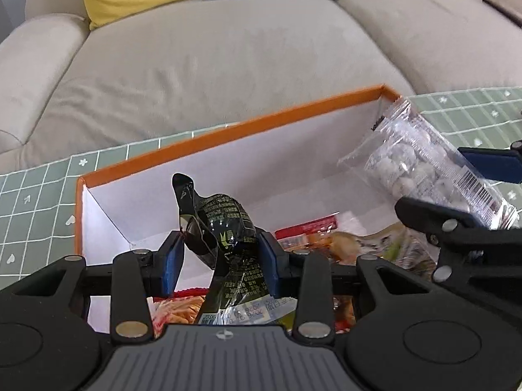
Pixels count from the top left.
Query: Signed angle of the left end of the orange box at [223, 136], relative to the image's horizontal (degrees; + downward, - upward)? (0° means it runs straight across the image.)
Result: 17
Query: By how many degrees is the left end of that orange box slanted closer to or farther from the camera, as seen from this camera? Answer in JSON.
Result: {"direction": "closer", "degrees": 9}
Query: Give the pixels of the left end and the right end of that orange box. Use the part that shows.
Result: [52, 194] and [397, 85]
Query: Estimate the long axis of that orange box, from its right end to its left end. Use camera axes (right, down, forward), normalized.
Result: (-0.93, 0.32, -0.17)
